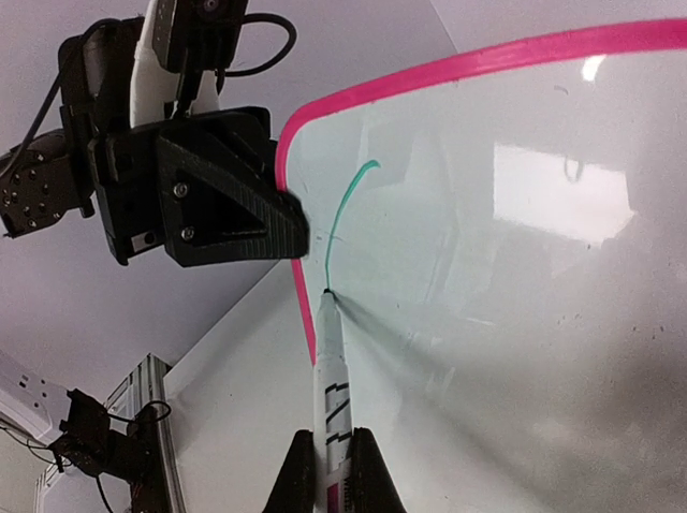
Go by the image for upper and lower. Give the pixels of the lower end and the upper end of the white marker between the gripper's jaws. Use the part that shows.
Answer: <335, 512> and <329, 290>
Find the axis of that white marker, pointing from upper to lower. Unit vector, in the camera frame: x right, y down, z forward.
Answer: [0.05, 0.53, -0.84]
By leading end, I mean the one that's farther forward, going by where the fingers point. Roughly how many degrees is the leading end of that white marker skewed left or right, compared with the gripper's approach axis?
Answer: 1° left
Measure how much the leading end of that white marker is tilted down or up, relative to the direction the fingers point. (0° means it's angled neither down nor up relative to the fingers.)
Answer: 6° up
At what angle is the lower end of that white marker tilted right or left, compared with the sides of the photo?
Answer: 2° right
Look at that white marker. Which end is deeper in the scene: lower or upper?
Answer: upper
